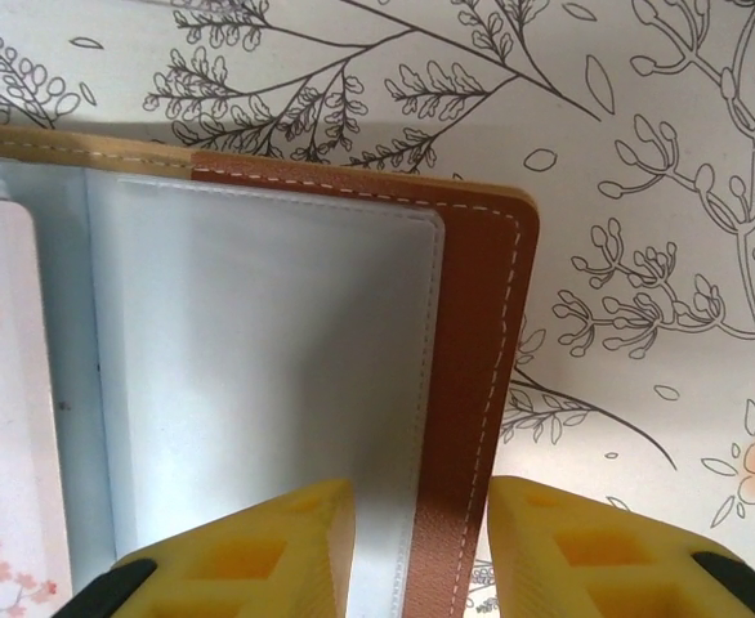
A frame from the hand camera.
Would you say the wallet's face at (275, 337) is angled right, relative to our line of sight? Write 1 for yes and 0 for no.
0
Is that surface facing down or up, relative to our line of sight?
Down.
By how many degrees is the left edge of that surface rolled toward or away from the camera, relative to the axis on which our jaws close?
Away from the camera by 4 degrees.
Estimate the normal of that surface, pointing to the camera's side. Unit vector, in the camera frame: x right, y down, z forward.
x=-0.13, y=0.34, z=-0.93
